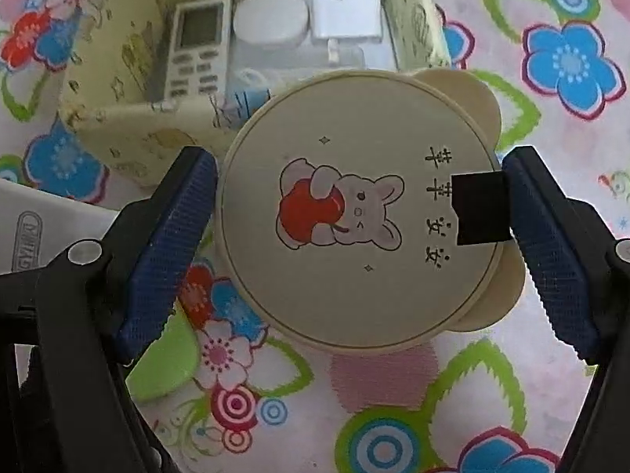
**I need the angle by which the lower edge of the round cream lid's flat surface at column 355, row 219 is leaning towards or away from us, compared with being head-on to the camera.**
away from us by 1 degree

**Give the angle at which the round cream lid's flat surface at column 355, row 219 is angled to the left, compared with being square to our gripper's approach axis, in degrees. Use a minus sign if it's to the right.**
8

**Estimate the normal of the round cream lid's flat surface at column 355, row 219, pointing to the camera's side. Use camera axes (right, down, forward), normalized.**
(-0.19, 0.05, -0.98)

